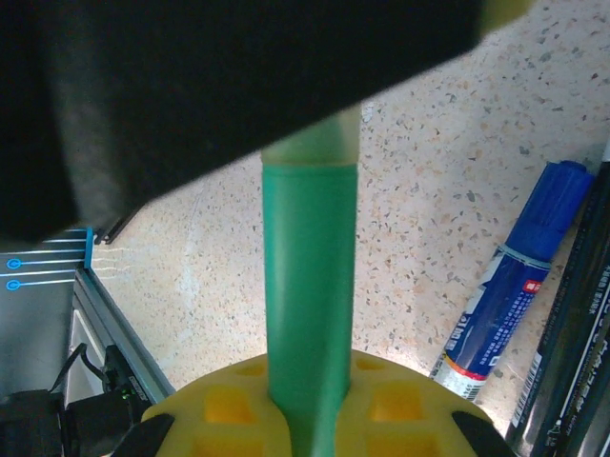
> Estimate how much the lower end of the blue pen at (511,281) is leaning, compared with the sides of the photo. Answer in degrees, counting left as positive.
30
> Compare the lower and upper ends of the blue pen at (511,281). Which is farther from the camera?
Lower
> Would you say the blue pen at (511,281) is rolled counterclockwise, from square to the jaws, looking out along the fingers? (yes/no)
No
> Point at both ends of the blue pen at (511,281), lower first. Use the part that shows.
(448,388) and (578,164)
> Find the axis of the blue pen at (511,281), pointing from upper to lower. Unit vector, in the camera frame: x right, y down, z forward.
x=-0.35, y=0.90, z=0.27
